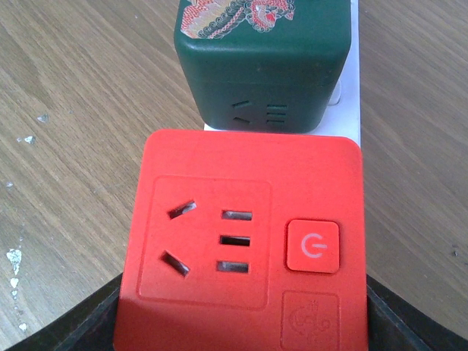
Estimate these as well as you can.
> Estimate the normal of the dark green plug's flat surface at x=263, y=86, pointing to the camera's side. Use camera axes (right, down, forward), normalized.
[-0.07, 0.96, -0.28]
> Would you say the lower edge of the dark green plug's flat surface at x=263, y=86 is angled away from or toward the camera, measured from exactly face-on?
Away from the camera.
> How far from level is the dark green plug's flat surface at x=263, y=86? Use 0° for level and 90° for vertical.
89 degrees.
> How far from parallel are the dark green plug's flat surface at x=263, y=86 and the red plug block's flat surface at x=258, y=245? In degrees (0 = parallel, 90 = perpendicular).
89 degrees.
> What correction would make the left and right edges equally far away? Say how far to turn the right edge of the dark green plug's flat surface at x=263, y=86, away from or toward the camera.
Turn it 4 degrees away from the camera.
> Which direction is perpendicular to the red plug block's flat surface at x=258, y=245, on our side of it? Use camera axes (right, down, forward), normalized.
[-0.10, -0.28, -0.96]
